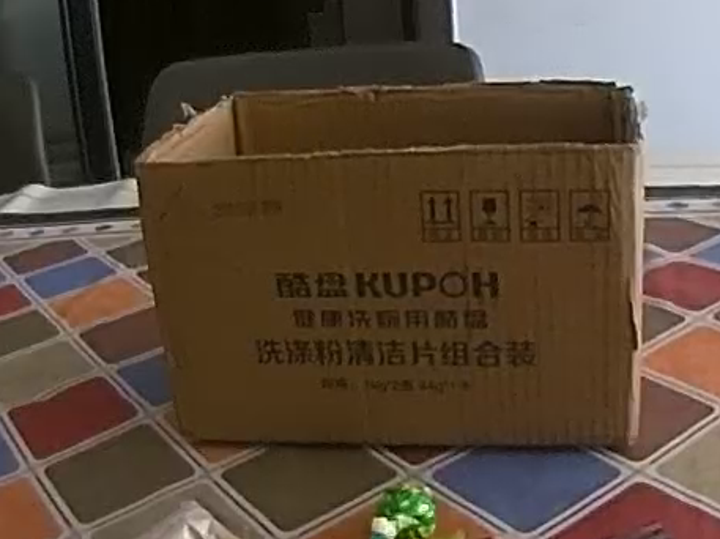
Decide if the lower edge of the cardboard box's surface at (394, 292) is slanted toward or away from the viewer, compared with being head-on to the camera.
Away.
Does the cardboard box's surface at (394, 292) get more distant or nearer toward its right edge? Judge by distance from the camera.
Nearer.
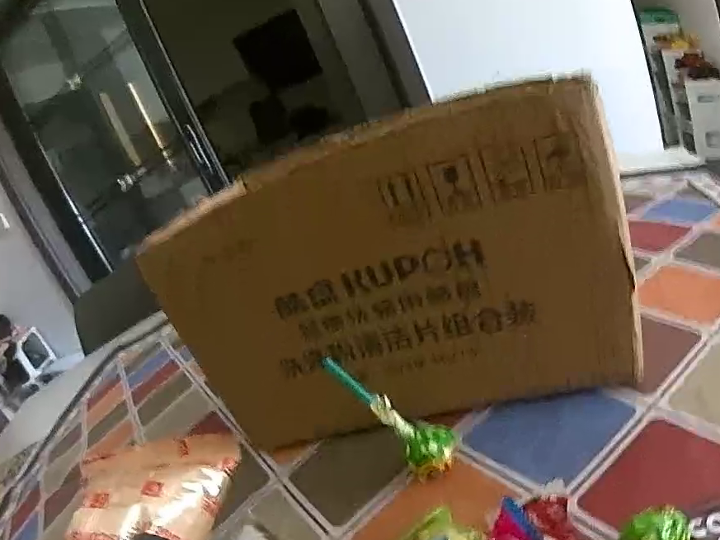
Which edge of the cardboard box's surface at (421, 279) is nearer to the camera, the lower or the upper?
Upper.
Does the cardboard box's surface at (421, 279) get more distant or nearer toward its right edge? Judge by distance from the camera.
Nearer.
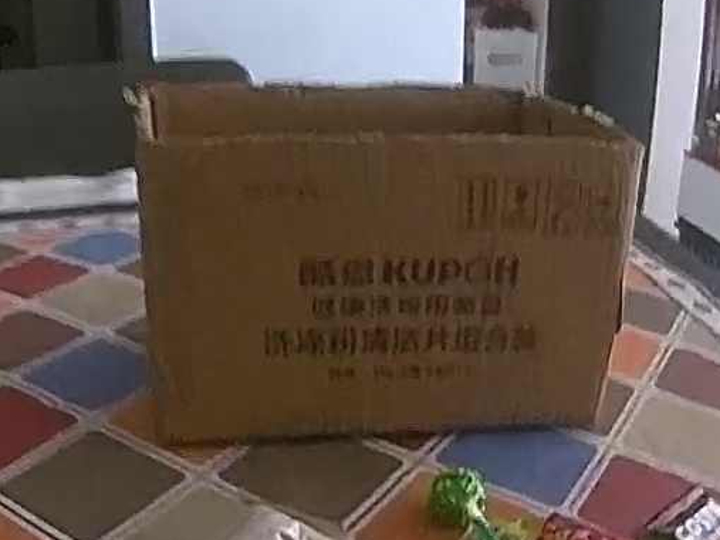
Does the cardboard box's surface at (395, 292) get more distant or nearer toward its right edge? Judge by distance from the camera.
More distant.
